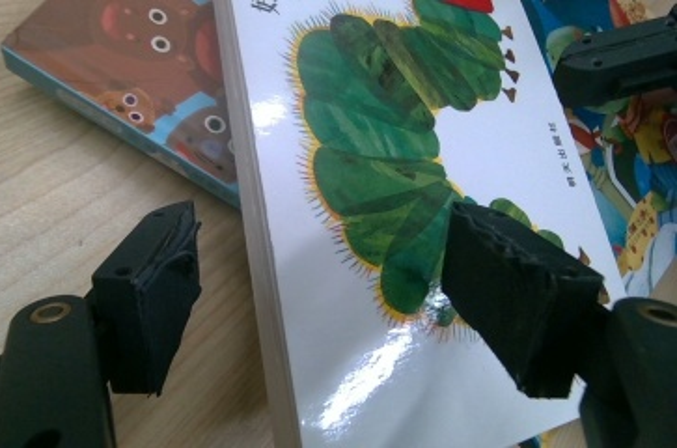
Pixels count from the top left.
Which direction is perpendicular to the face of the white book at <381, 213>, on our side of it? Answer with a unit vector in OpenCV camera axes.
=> [0.50, -0.25, -0.83]
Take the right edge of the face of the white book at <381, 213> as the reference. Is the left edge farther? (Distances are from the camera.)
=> No
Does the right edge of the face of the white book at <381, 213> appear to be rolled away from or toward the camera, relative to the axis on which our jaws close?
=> Away
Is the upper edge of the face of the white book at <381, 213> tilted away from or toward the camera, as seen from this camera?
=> Away
